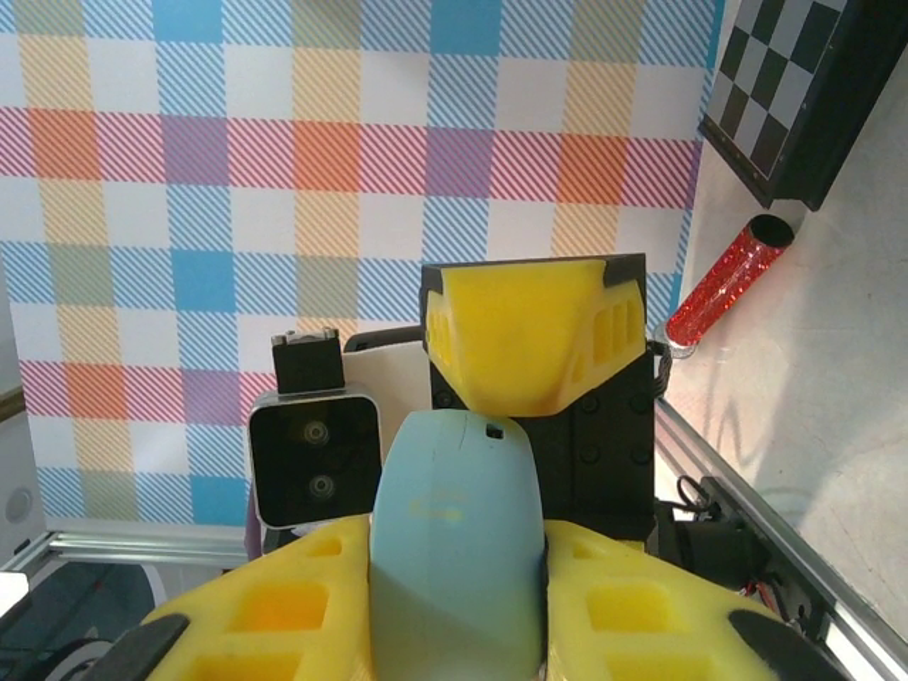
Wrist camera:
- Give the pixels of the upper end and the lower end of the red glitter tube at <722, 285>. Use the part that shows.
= <781, 218> and <669, 346>
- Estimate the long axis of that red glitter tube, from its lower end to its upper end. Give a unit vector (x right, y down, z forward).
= (0.06, -0.46, -0.89)
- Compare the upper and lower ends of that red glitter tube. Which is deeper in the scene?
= The lower end.
